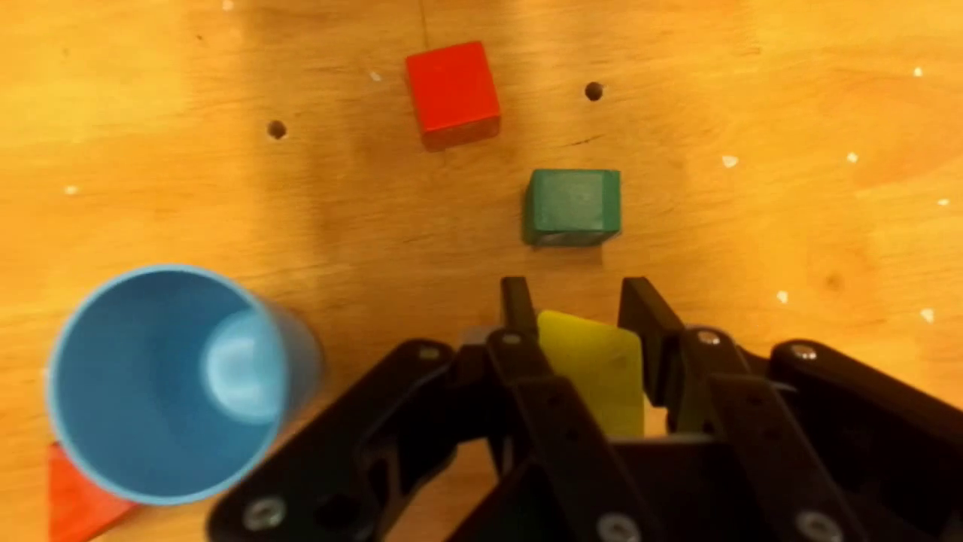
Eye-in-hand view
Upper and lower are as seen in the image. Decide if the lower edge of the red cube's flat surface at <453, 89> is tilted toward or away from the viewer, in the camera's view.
toward
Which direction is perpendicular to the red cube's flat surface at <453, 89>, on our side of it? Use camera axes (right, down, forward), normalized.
x=0.05, y=-0.07, z=-1.00
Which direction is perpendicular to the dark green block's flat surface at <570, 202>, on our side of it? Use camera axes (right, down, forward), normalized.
x=0.03, y=-0.01, z=-1.00
